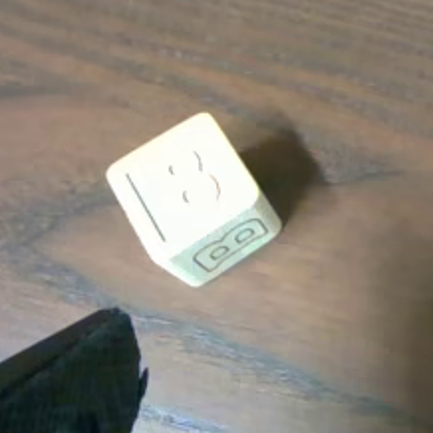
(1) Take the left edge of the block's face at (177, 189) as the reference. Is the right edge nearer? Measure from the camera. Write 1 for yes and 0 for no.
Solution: 1
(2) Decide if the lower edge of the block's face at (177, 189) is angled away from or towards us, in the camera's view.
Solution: Towards us
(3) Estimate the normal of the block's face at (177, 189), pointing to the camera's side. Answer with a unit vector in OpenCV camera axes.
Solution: x=-0.23, y=-0.23, z=-0.94
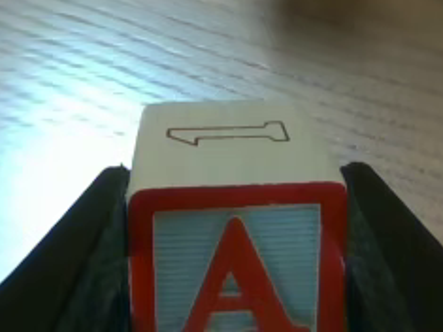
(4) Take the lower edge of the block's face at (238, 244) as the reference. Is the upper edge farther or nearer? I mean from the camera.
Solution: Nearer
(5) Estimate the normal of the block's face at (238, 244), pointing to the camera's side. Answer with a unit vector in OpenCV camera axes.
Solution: x=0.03, y=0.31, z=-0.95
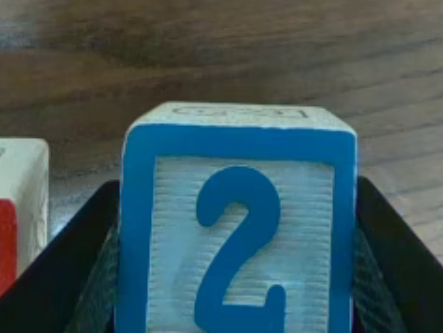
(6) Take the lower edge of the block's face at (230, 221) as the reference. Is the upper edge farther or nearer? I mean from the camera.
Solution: Nearer
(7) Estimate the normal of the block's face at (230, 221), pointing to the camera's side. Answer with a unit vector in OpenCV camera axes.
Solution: x=0.02, y=0.19, z=-0.98
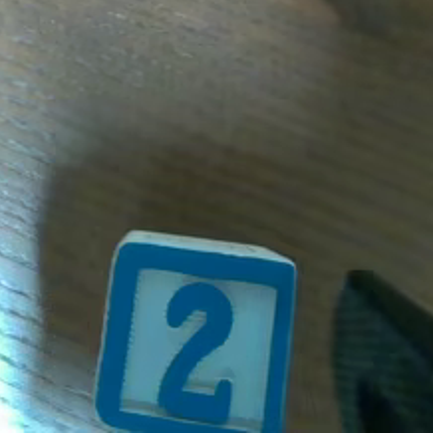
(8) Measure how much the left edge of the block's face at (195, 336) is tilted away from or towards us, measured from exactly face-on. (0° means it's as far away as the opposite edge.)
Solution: 3° towards us
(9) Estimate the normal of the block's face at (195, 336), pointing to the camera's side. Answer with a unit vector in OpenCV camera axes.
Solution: x=0.09, y=0.04, z=-1.00
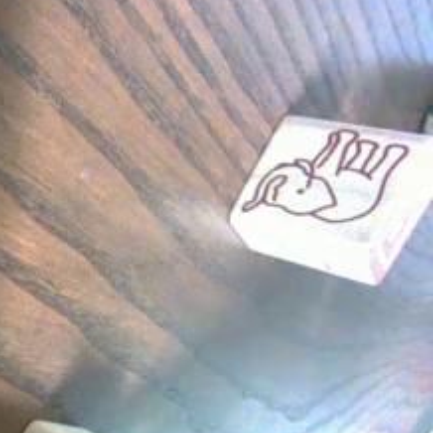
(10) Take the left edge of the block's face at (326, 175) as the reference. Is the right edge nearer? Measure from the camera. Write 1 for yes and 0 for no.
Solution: 1
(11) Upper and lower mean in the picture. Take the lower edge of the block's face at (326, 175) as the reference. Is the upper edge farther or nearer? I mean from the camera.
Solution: Farther
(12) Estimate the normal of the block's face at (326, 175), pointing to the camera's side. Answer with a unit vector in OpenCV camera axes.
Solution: x=-0.24, y=-0.34, z=-0.91
